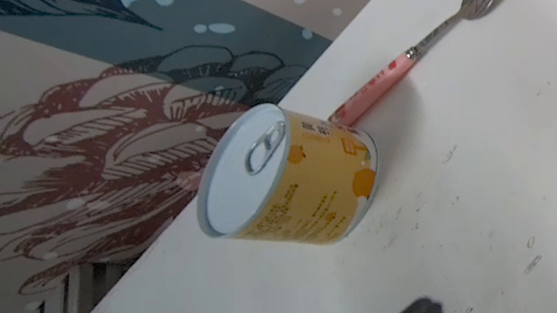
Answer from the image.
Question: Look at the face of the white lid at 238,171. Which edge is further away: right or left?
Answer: left

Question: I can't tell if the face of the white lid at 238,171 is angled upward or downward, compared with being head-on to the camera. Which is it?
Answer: up

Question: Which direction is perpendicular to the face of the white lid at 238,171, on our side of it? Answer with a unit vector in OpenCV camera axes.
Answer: [-0.84, -0.27, -0.46]

